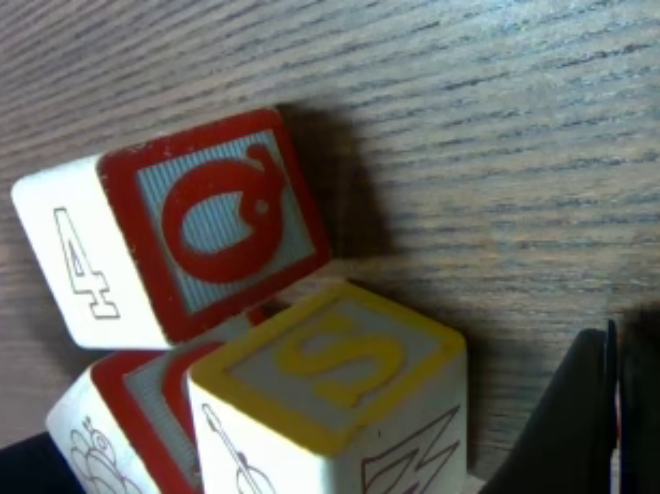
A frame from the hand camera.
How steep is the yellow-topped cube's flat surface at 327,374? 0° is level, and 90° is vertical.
89 deg

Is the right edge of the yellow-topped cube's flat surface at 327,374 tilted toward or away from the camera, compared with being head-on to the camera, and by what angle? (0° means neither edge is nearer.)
toward by 7 deg

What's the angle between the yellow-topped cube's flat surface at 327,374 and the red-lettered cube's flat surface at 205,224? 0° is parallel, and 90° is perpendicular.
64 deg

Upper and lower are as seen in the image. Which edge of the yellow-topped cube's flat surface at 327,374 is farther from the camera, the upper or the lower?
upper

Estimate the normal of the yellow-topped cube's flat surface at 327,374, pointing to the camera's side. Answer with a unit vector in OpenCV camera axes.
x=-0.06, y=-0.83, z=-0.55

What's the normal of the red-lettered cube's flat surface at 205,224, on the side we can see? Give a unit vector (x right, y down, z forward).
x=0.58, y=-0.04, z=-0.81

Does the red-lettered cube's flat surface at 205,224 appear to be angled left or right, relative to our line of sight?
right

